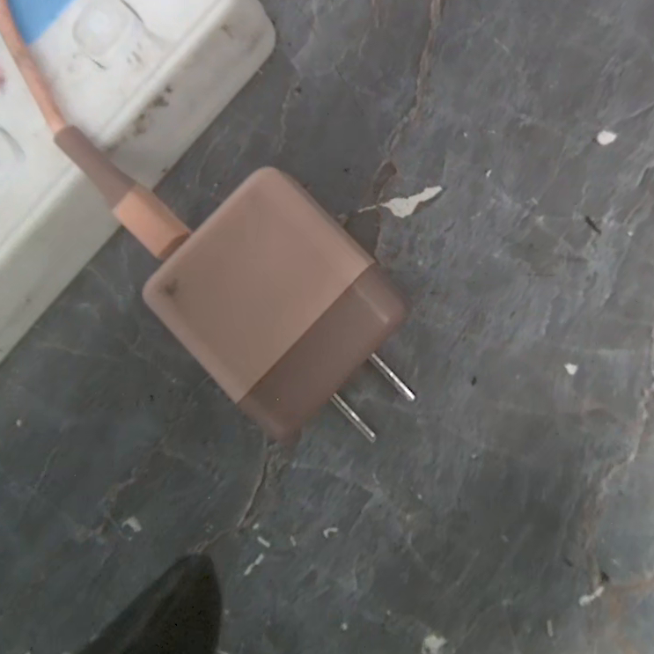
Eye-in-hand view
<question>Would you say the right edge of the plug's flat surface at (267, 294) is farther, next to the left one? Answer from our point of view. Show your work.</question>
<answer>Normal (right, down, forward): (-0.15, 0.08, -0.99)
Result: Nope</answer>
